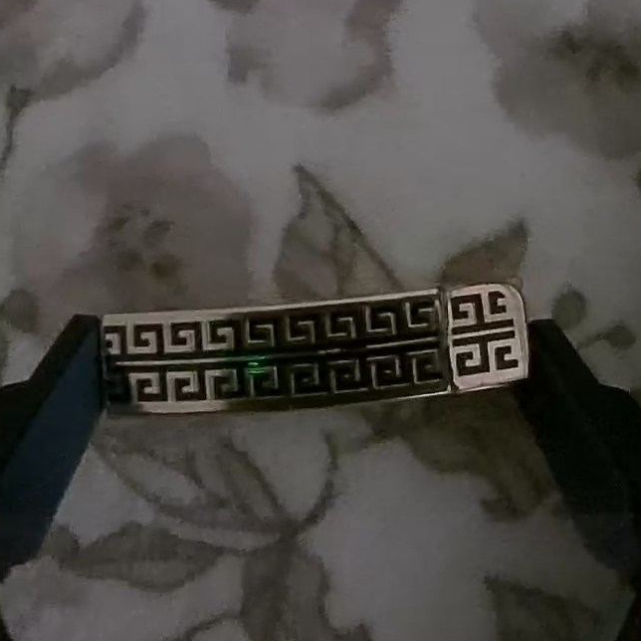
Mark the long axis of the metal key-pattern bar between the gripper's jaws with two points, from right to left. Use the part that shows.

<528, 329> and <99, 366>

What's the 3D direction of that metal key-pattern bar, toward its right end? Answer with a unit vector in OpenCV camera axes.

[0.99, -0.09, -0.04]

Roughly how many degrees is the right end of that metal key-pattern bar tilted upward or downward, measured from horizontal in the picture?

up by 5 degrees

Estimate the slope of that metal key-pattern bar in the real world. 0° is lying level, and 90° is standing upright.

3 degrees

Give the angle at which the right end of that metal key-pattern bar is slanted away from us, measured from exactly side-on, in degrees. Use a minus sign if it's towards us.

-4

